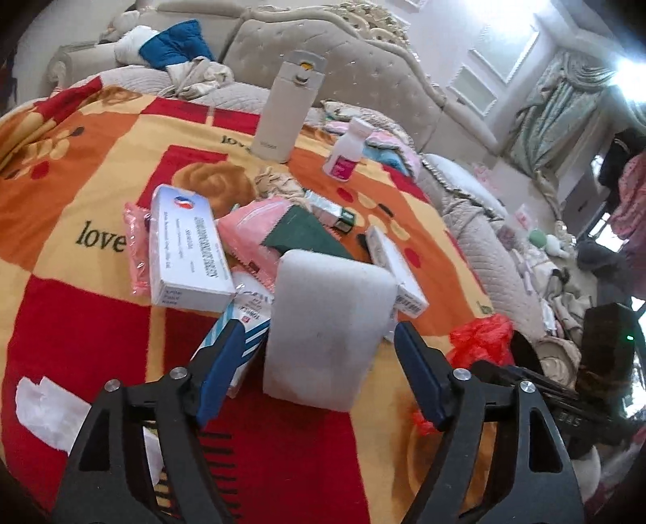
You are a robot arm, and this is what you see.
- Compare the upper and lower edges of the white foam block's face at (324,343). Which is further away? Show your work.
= Normal (right, down, forward): (-0.09, 0.20, -0.98)
Result: Lower
